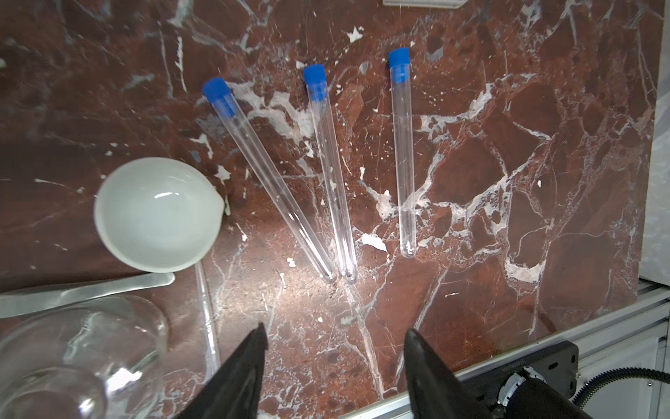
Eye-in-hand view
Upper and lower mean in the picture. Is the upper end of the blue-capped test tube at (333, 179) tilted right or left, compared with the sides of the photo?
Left
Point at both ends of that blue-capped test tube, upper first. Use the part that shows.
(314, 64) and (350, 283)
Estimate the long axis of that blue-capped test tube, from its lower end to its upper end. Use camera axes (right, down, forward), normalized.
x=-0.17, y=-0.97, z=-0.19
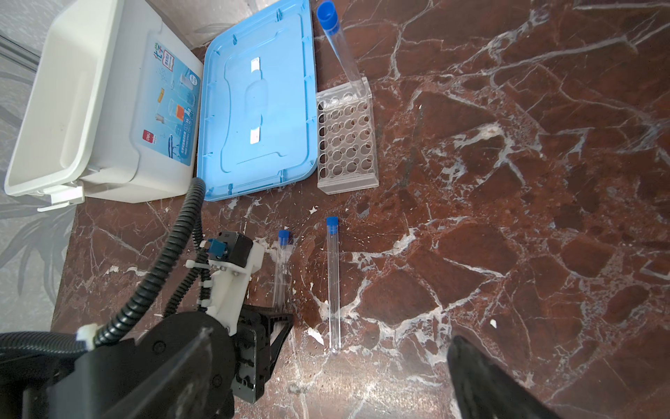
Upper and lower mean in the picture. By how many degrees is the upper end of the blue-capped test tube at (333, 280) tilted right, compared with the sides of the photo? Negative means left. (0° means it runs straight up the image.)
-2
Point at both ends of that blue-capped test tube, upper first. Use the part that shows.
(331, 216) and (335, 352)
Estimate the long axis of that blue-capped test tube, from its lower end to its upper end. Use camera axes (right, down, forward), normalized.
x=-0.04, y=-0.97, z=0.23
